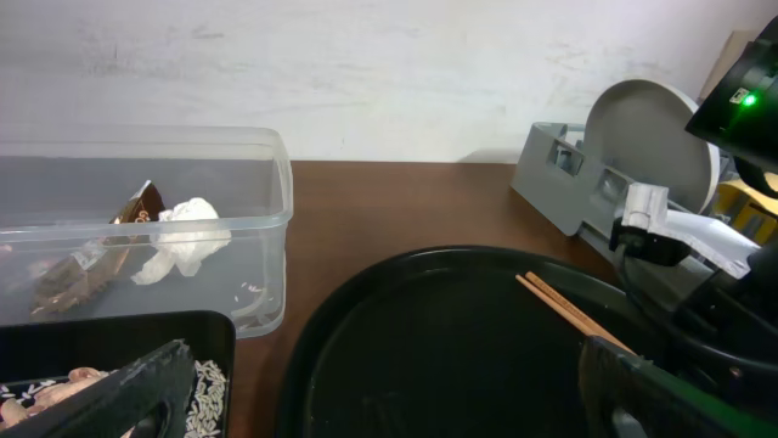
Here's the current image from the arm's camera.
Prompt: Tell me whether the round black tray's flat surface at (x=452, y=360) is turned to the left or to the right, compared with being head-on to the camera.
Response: to the right

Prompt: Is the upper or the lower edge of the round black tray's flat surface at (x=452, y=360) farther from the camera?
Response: the upper edge

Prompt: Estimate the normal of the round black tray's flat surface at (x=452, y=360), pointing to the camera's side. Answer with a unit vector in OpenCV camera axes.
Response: x=0.13, y=-0.85, z=-0.52

